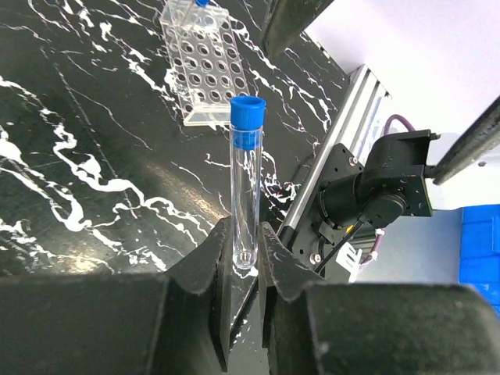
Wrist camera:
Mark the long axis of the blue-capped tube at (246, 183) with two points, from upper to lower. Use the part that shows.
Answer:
(247, 96) and (245, 269)
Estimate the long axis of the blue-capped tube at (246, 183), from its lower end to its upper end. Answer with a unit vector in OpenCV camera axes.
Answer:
[0.02, -0.79, -0.61]
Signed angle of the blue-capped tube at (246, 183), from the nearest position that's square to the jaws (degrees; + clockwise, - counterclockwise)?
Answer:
0
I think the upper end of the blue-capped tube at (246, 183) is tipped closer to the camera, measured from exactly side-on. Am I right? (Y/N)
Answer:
Y
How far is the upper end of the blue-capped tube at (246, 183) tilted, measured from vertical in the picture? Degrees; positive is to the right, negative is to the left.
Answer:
1
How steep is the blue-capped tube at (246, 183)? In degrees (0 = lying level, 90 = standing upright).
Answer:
45°.
